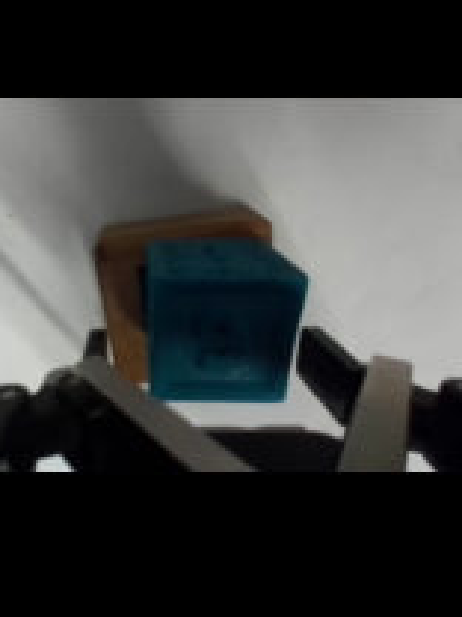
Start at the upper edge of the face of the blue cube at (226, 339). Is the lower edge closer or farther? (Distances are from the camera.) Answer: farther
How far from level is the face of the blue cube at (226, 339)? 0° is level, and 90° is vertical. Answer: 2°
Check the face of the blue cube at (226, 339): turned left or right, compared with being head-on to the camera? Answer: right
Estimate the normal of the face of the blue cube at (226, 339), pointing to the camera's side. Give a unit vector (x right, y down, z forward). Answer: (0.22, 0.40, -0.89)
